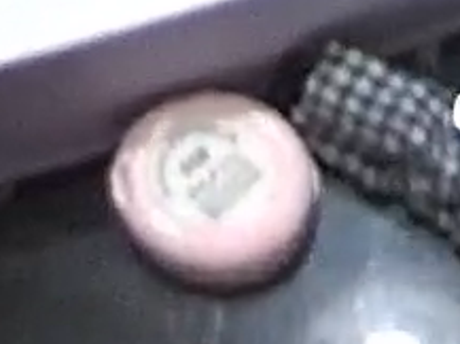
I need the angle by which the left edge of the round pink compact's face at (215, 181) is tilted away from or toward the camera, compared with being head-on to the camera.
5° away
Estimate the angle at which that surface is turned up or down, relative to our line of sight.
18° up
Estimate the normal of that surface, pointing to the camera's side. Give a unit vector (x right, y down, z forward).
[-0.08, -0.31, -0.95]
